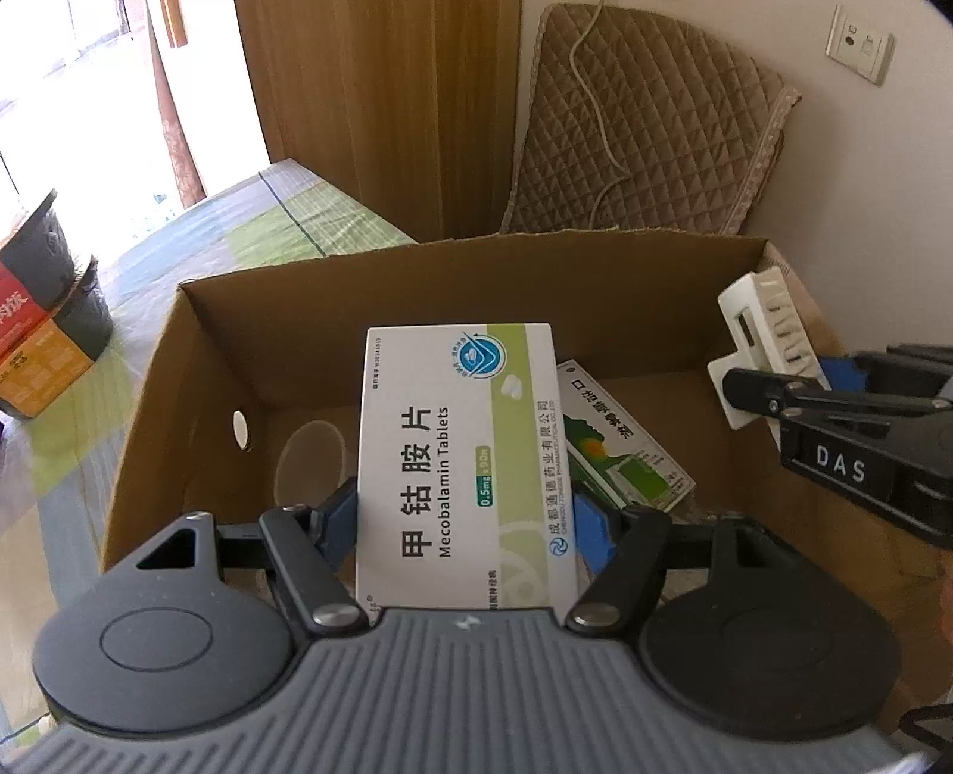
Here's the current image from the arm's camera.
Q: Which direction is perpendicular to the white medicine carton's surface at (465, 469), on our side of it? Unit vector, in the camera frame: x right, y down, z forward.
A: [0.01, -0.41, -0.91]
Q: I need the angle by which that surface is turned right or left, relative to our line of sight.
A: 1 degree left
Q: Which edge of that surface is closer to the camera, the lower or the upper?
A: Lower
